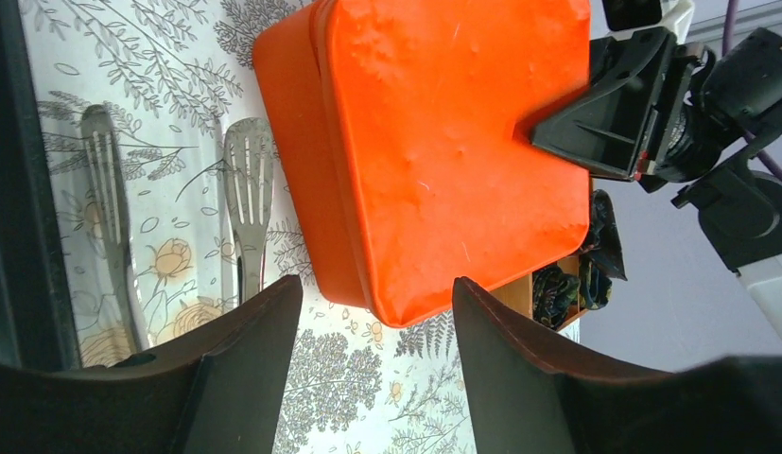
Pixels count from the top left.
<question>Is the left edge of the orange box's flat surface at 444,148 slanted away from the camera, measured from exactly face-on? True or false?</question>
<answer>false</answer>
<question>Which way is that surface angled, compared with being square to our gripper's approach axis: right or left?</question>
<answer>right</answer>
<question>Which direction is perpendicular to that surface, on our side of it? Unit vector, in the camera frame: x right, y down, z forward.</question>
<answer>(0.47, 0.21, -0.85)</answer>
